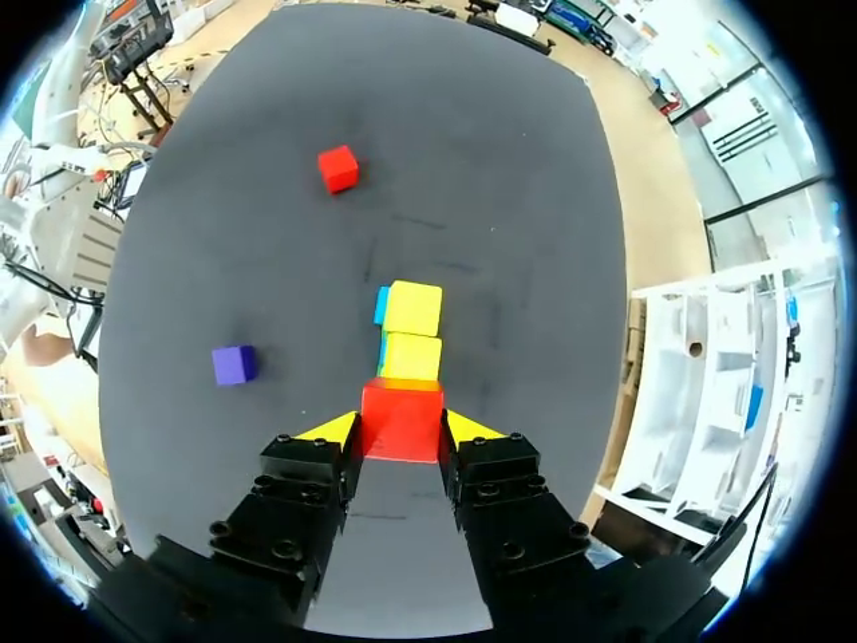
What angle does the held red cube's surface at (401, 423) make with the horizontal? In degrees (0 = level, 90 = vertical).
9 degrees
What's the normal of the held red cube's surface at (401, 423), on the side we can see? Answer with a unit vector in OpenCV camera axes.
[0.09, -0.11, -0.99]
